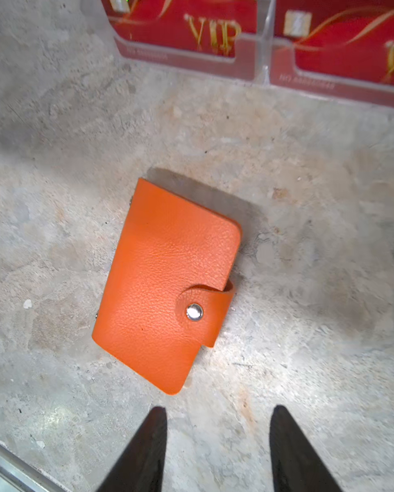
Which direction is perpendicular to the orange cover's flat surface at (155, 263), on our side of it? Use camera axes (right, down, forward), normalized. (-0.39, 0.04, -0.92)
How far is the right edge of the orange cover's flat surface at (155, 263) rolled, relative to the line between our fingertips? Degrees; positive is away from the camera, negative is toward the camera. -20
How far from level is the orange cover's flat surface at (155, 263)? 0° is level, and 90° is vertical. 3 deg
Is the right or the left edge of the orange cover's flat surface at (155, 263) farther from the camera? the left edge
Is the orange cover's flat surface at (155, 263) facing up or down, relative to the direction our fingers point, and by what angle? 21 deg up
